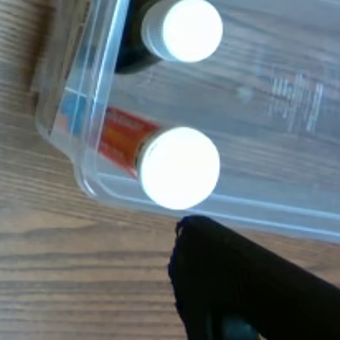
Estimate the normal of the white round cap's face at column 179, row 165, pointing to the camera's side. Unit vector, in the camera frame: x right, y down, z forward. [0.56, 0.25, -0.79]
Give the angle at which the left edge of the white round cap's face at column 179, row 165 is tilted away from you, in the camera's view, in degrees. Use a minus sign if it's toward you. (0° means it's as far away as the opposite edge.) -36
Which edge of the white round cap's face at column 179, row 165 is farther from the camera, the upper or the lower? lower
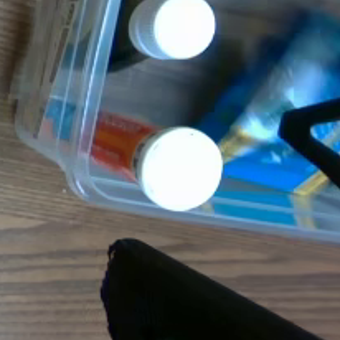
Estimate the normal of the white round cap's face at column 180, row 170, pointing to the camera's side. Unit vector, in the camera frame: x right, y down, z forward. [0.55, 0.23, -0.80]
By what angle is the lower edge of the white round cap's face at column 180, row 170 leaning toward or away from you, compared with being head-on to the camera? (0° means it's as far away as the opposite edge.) 16° away
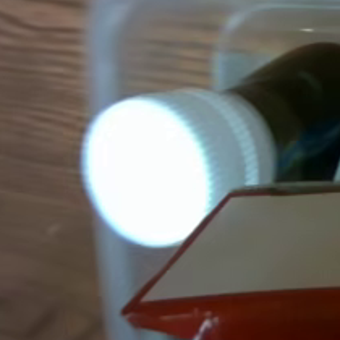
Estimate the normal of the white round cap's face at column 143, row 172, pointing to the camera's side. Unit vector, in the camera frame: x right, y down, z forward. [-0.71, 0.22, -0.67]
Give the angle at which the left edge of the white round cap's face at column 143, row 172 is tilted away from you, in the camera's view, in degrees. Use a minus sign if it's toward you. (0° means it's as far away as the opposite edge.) 49
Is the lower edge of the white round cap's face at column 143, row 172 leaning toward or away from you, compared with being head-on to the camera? away
